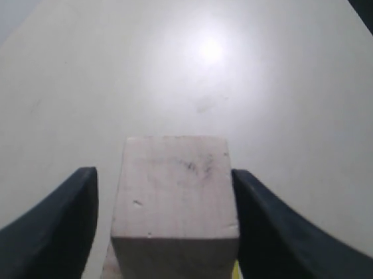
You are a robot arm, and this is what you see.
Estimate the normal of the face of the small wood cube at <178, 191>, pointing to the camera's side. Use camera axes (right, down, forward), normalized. (-0.02, -0.69, -0.72)
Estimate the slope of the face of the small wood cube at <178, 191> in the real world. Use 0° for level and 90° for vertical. 2 deg
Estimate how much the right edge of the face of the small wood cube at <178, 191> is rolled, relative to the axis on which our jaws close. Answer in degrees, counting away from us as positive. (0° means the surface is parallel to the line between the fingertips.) -4
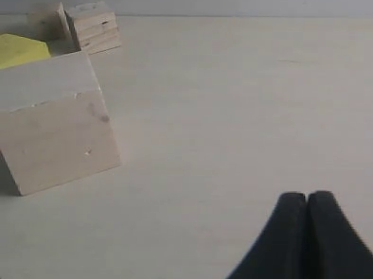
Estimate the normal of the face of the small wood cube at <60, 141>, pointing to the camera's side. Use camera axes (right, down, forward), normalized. (0.34, 0.63, -0.70)
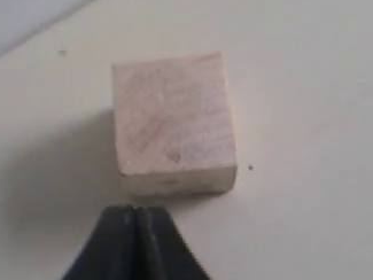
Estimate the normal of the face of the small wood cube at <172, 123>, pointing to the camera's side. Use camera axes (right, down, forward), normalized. (0.01, -0.25, -0.97)
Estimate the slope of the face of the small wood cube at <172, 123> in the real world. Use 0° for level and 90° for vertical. 2 deg
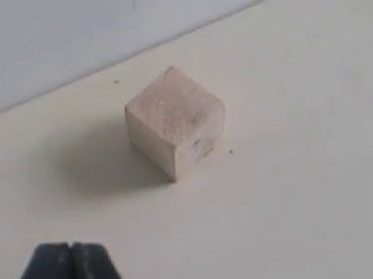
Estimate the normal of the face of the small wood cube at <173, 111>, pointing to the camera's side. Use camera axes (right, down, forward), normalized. (-0.01, -0.50, -0.87)
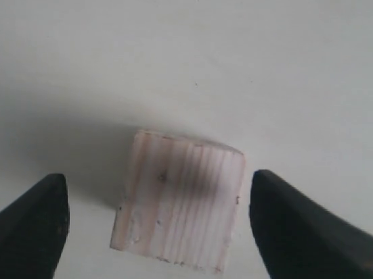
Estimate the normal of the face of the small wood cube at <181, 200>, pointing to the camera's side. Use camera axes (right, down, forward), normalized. (0.00, 0.03, -1.00)
